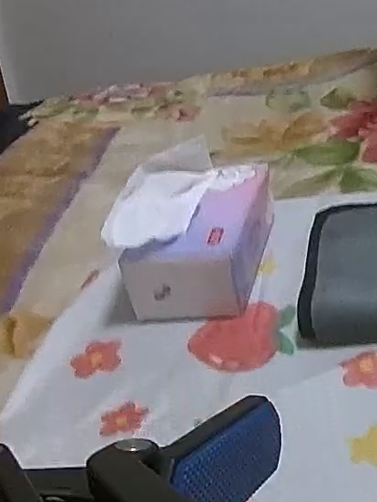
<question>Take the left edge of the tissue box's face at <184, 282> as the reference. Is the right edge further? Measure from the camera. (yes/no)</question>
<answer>no</answer>
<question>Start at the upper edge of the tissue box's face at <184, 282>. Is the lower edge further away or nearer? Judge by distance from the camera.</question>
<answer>further away</answer>
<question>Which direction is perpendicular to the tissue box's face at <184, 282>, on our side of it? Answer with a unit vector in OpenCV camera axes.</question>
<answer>x=-0.27, y=0.49, z=-0.83</answer>
